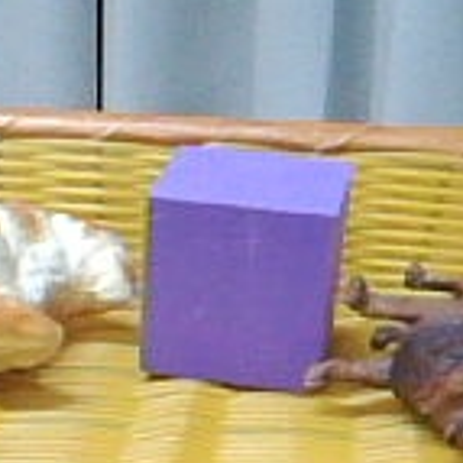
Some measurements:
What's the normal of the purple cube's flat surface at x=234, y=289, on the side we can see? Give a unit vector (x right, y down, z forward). [-0.17, 0.33, -0.93]
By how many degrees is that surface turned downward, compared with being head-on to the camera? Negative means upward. 22
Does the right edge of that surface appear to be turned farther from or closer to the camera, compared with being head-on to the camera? Closer
